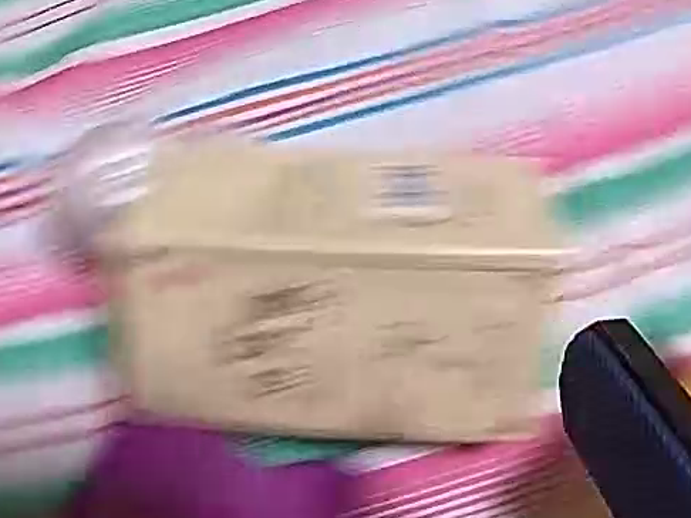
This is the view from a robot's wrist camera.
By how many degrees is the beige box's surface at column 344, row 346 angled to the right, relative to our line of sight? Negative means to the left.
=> -4
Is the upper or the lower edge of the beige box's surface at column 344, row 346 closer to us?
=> Upper
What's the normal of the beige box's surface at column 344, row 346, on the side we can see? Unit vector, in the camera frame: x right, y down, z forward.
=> [-0.06, 0.42, -0.91]
